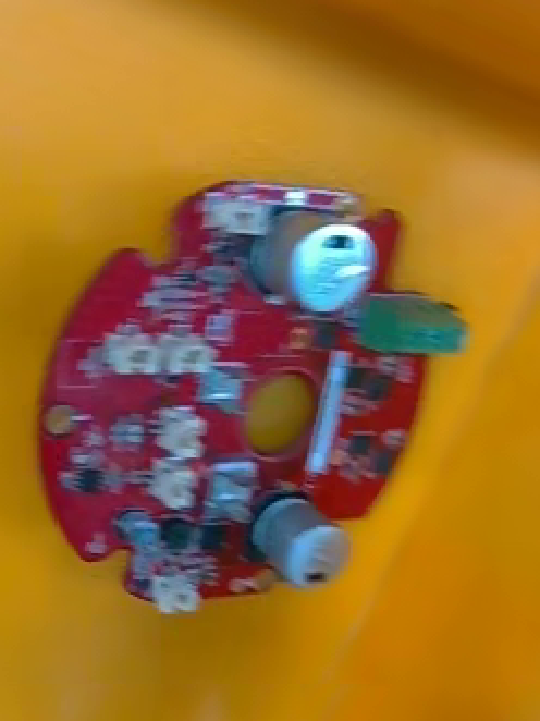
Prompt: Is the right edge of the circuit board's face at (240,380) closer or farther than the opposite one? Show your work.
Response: Normal (right, down, forward): [0.47, 0.36, -0.81]
Result: Farther

